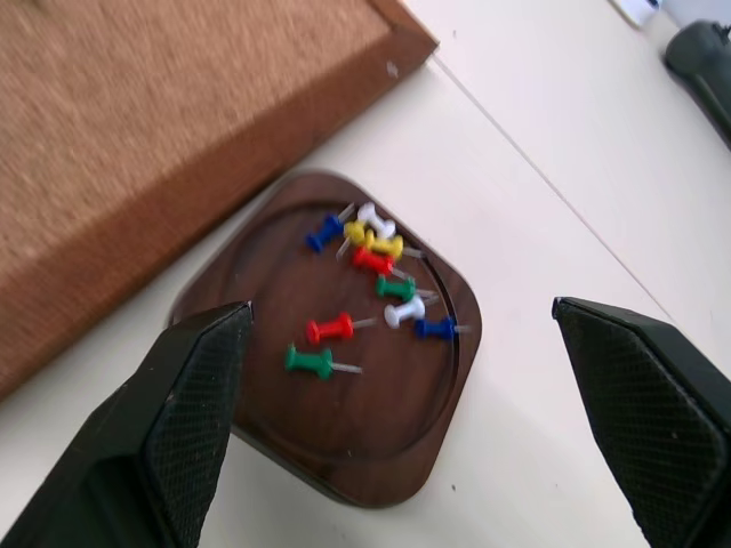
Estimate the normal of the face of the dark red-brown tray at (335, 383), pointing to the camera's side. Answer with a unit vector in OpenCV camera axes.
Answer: (0.55, -0.33, -0.77)
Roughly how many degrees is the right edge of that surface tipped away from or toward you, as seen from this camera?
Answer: Away from me by 30 degrees.
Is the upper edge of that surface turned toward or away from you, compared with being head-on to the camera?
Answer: Away from me.
